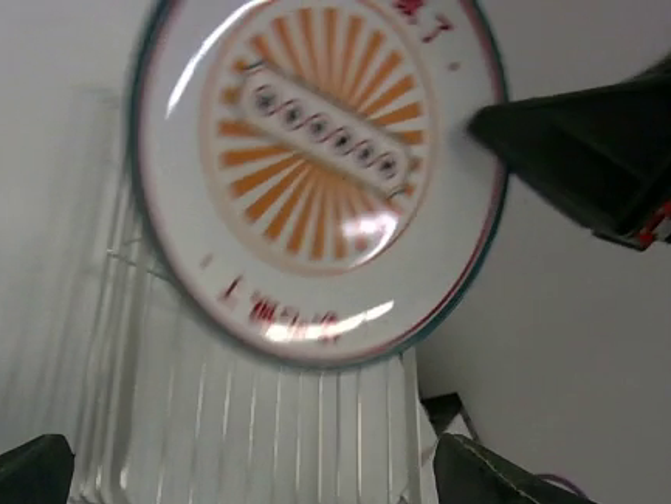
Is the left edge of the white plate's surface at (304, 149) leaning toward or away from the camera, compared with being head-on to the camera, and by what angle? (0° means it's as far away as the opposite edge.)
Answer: Toward by 25 degrees
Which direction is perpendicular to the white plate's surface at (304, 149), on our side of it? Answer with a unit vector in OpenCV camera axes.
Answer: [0.47, 0.08, -0.88]
